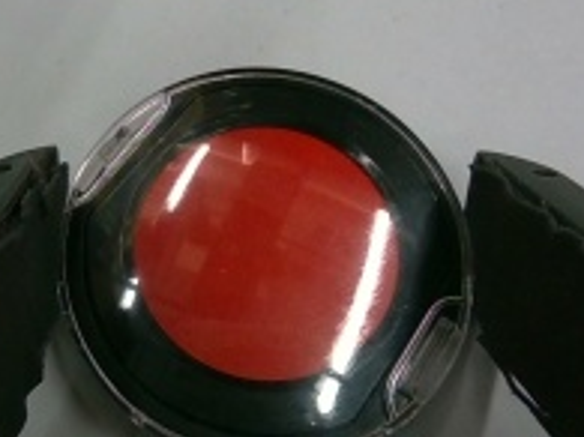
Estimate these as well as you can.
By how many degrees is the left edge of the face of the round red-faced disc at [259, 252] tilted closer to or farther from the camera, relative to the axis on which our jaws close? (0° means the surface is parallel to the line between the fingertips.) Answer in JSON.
{"direction": "closer", "degrees": 1}
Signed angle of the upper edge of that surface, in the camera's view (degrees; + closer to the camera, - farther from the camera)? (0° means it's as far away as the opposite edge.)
-14
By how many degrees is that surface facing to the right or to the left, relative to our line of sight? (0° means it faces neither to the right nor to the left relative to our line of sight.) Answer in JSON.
{"direction": "right", "degrees": 5}
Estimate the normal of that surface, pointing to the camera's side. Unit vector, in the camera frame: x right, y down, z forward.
(0.14, -0.30, -0.94)
